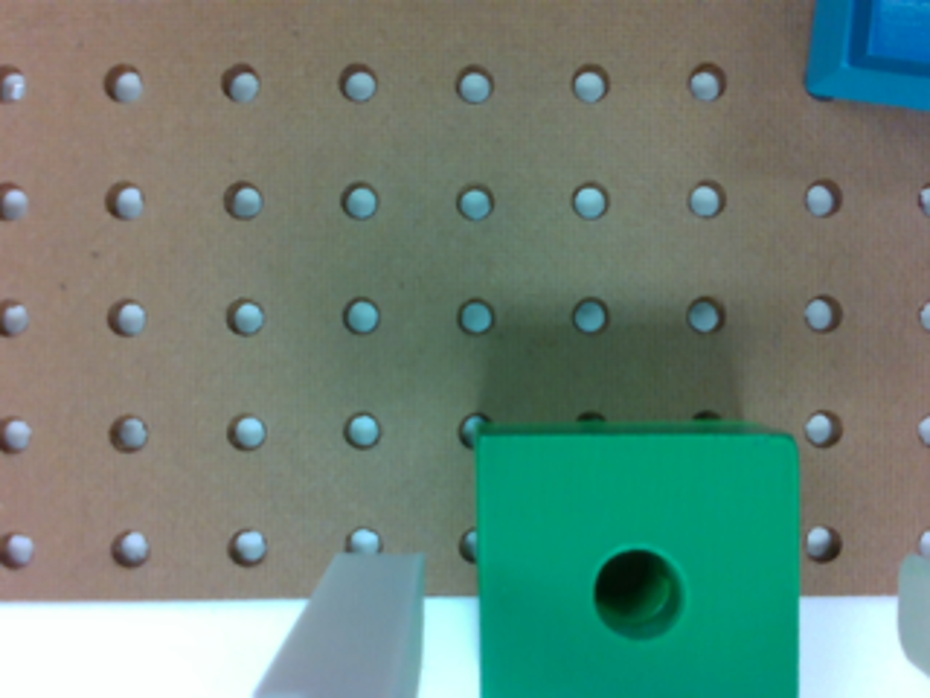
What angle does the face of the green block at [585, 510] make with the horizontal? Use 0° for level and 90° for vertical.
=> 1°
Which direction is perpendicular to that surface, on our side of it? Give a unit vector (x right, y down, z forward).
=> [0.00, 0.02, -1.00]
